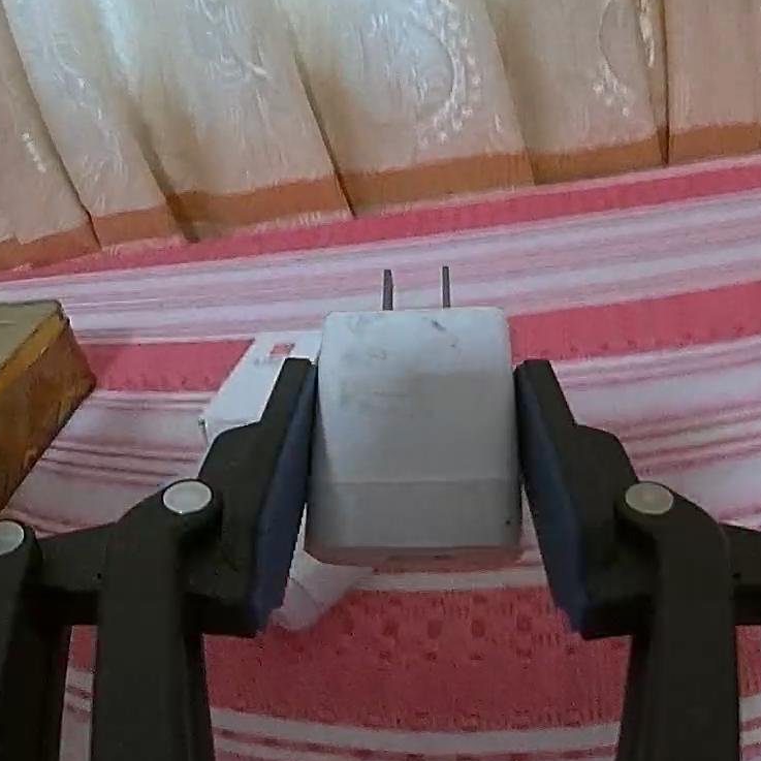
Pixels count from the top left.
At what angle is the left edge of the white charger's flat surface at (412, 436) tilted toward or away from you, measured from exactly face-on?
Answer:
Away from me by 5 degrees.
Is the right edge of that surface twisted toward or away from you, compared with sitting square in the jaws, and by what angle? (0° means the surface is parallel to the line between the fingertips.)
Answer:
Toward me by 5 degrees.
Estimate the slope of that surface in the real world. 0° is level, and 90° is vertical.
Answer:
31 degrees.
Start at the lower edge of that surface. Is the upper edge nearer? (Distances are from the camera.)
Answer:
No.
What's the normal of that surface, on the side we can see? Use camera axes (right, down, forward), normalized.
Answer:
[-0.12, -0.38, -0.92]
